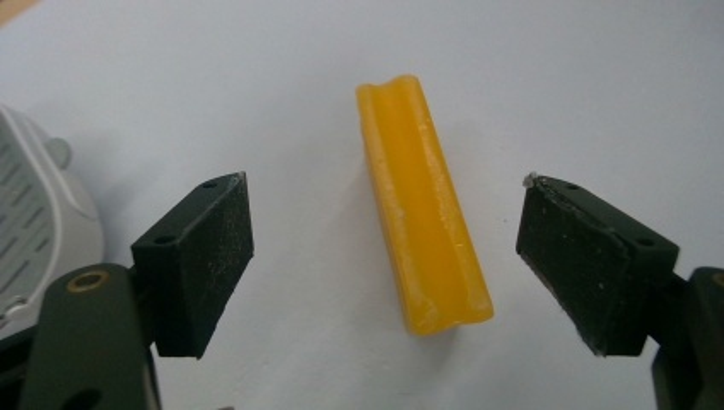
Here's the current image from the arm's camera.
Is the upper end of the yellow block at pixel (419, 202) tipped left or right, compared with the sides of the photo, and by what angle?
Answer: Left by 14 degrees
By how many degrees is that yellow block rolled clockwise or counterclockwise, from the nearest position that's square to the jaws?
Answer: Counterclockwise by 13 degrees
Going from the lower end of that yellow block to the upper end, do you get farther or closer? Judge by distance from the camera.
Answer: Farther
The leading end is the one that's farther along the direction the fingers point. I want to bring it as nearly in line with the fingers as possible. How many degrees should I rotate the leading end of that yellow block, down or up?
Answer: Turn it down by 52 degrees
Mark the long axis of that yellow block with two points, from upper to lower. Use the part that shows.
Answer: (387, 77) and (451, 329)
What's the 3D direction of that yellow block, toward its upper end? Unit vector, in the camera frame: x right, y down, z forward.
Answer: [-0.18, -0.92, 0.34]
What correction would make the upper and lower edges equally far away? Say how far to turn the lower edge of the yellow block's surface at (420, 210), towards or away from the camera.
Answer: Turn it away from the camera by 18 degrees
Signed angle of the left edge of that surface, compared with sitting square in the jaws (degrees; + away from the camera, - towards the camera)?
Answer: 5
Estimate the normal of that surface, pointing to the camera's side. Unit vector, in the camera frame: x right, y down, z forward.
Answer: [-0.09, -0.33, -0.94]
